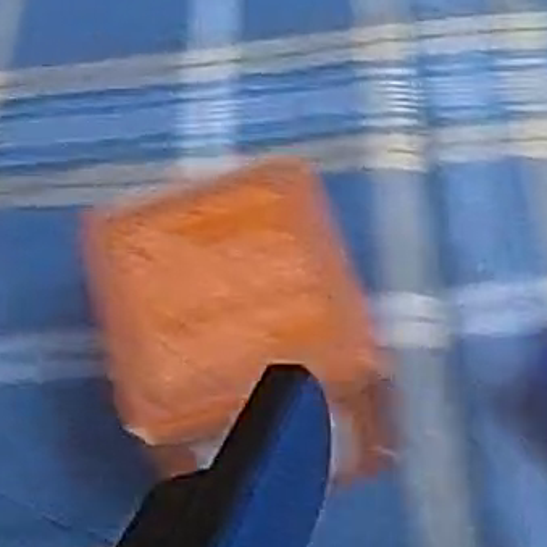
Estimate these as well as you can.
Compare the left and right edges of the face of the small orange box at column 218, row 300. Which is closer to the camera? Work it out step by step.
Normal (right, down, forward): (-0.12, -0.51, -0.85)
Result: Right
